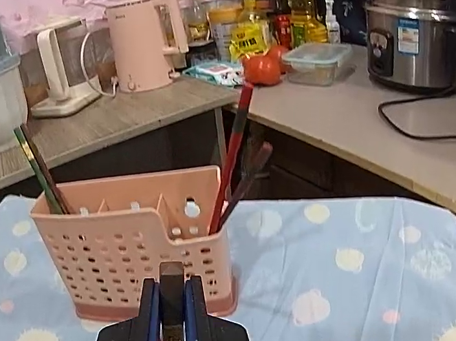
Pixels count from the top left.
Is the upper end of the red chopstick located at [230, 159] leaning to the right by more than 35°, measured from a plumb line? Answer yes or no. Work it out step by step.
Ends: upper [249, 83]; lower [211, 234]
Axis, lower to upper (right, down, forward): x=0.22, y=-0.87, z=-0.45
Up: x=-0.13, y=-0.85, z=-0.50
Result: no
